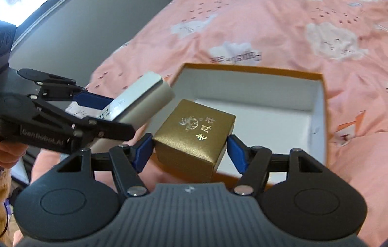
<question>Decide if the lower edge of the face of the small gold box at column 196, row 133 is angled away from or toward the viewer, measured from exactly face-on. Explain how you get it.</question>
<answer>Normal (right, down, forward): x=0.00, y=-0.59, z=-0.81
Result: toward</answer>
